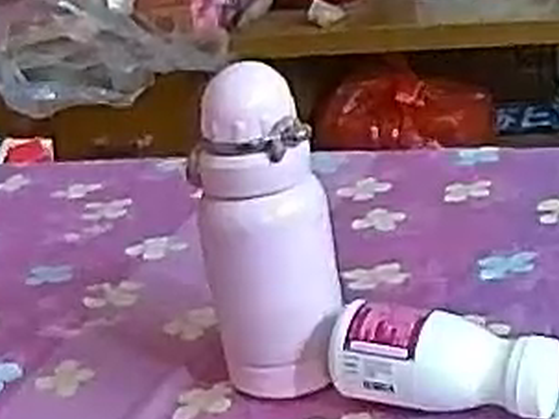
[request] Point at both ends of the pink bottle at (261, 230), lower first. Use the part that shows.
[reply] (288, 398) and (241, 61)
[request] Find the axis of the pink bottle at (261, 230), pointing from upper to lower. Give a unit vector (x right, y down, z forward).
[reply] x=0.13, y=0.96, z=0.26
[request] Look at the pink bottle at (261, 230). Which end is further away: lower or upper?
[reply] Lower
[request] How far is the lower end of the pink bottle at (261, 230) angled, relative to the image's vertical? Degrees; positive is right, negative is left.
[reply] 8
